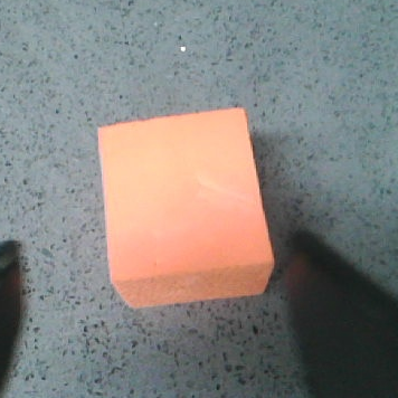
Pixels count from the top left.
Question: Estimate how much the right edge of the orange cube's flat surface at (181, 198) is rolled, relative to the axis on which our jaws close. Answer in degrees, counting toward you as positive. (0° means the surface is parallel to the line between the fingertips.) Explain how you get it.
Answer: Normal (right, down, forward): (0.00, -0.34, -0.94)
Line between the fingertips: (1.00, -0.03, 0.06)
Result: 3

